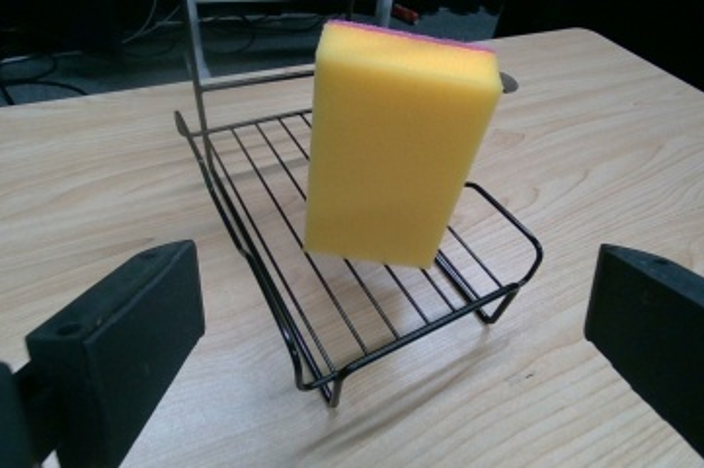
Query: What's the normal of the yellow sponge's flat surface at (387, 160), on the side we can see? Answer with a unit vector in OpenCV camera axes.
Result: (-0.04, 0.72, -0.70)
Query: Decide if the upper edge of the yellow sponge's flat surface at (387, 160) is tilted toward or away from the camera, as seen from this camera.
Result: Toward the camera.
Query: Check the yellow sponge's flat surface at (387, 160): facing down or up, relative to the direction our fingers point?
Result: Down.
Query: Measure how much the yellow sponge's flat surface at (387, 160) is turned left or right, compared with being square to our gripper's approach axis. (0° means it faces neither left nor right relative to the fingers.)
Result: 3 degrees left.
